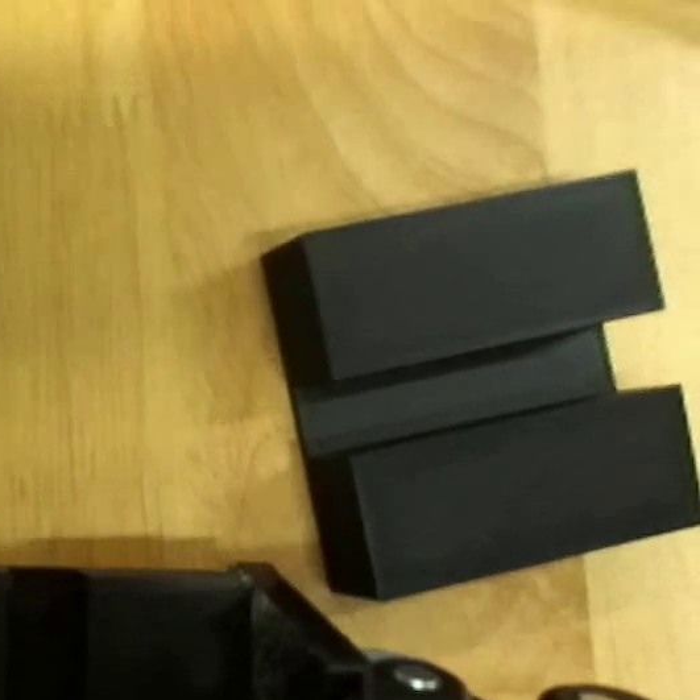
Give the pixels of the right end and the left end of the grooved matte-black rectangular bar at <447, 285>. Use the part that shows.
<653, 240> and <274, 323>

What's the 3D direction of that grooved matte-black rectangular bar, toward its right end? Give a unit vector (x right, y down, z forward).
(0.82, -0.18, 0.55)

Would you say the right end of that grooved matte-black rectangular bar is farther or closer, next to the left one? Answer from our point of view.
farther

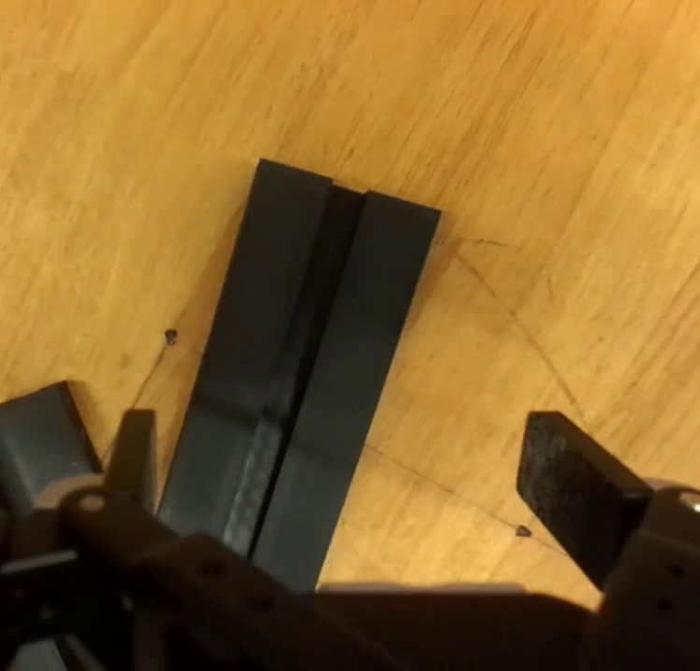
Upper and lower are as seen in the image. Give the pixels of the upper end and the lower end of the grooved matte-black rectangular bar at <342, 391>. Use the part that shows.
<407, 202> and <277, 583>

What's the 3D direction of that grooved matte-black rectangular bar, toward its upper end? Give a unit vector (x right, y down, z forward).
(0.31, -0.94, -0.14)

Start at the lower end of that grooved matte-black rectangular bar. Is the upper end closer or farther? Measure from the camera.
closer

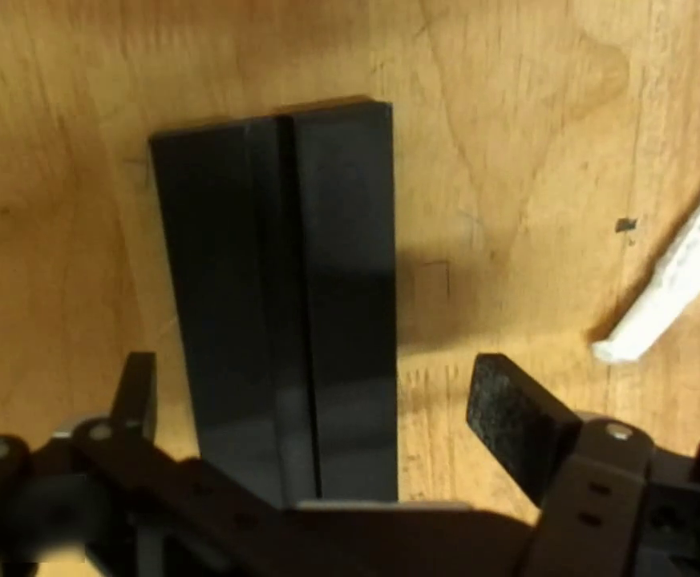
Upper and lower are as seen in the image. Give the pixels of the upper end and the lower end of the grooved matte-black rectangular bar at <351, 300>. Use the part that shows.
<344, 103> and <358, 500>

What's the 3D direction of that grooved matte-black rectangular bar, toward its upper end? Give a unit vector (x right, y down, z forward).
(-0.03, -0.92, -0.40)

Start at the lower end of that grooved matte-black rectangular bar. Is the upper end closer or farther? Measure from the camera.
closer

